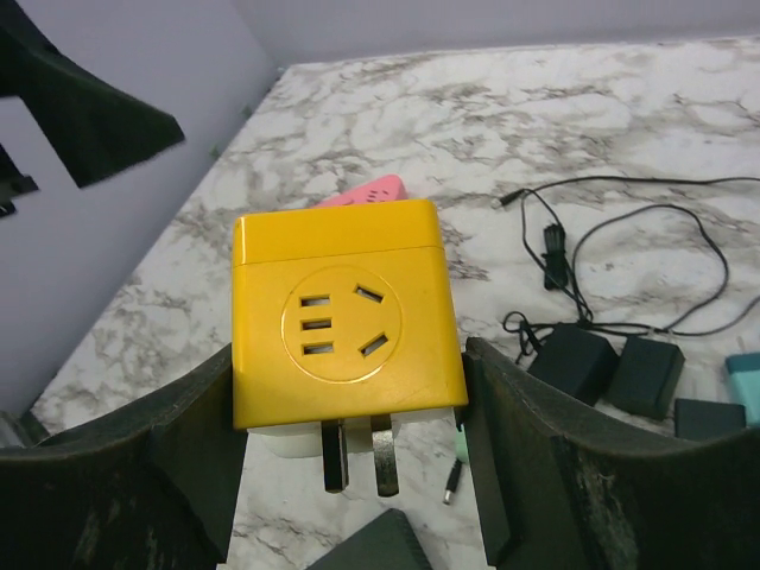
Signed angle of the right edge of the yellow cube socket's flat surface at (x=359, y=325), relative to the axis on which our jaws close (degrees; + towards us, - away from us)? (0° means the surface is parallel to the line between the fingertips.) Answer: -2
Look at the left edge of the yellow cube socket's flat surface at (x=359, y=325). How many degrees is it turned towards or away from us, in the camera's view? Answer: Away from us by 2°
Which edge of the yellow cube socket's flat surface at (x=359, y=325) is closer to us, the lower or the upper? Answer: The lower edge
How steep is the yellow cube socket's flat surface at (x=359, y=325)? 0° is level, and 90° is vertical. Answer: 29°
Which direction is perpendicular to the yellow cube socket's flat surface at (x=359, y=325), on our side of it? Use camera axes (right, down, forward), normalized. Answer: [0.00, -0.34, -0.94]
